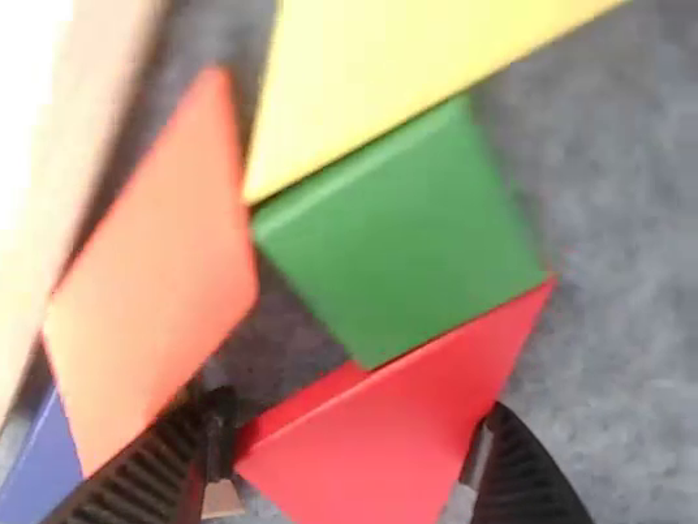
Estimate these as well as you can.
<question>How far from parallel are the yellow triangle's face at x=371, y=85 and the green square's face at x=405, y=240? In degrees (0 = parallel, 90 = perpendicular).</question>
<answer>8 degrees</answer>
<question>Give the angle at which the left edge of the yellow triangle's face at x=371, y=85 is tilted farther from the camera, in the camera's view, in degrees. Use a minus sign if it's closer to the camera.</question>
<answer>-3</answer>
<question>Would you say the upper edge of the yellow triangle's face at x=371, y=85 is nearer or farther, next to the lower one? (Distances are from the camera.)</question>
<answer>nearer</answer>
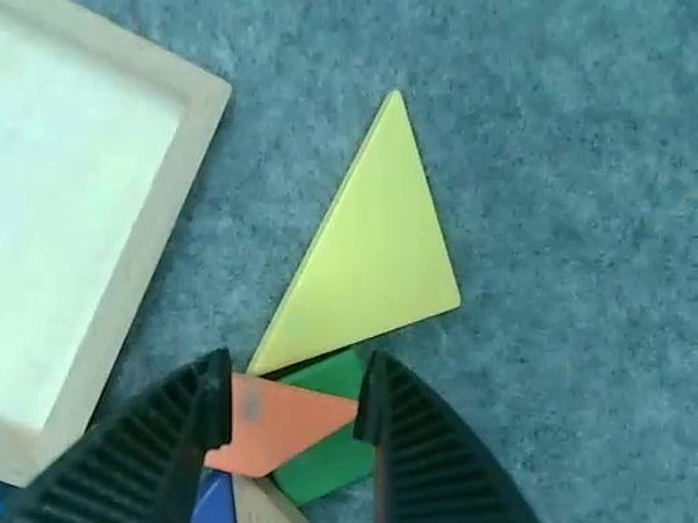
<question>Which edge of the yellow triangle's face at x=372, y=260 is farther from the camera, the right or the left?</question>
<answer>right</answer>
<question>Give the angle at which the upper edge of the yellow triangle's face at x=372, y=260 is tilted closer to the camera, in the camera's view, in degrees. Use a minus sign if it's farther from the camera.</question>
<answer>-3</answer>
